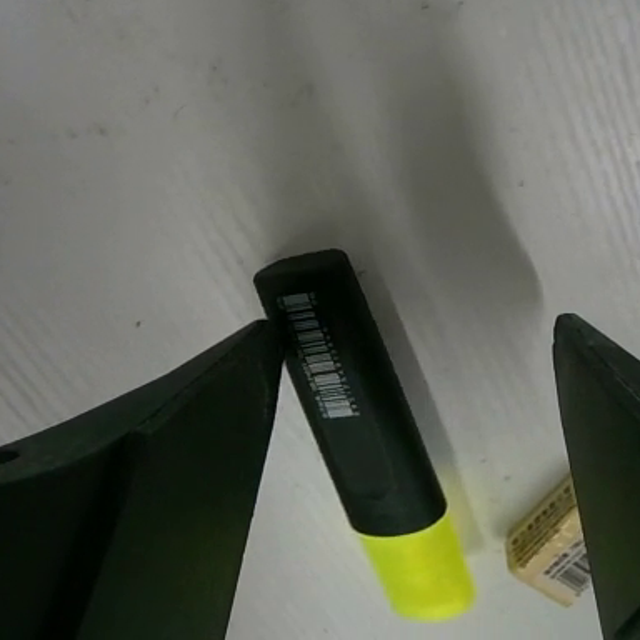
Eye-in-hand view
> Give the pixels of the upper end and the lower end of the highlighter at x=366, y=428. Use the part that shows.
x=298, y=253 and x=443, y=623
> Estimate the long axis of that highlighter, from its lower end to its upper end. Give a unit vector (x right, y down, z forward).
x=-0.35, y=-0.89, z=-0.29
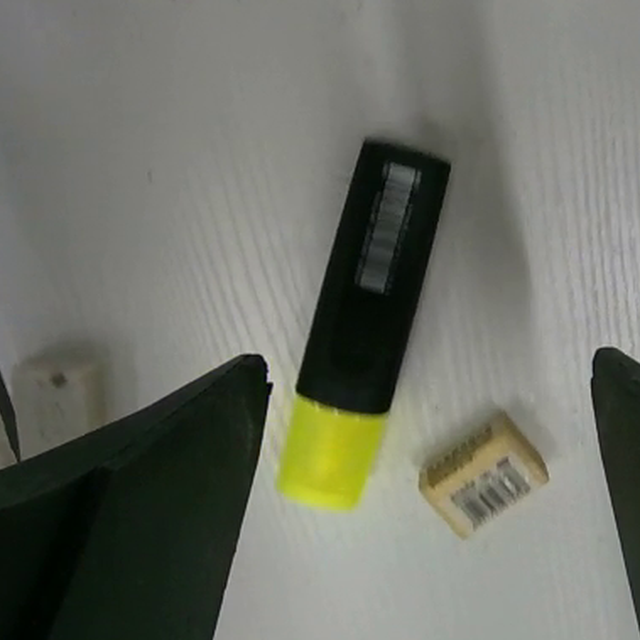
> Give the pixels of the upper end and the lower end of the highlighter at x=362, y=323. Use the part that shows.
x=405, y=147 and x=318, y=506
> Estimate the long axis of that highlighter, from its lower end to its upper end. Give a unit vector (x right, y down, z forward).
x=0.21, y=-0.94, z=-0.28
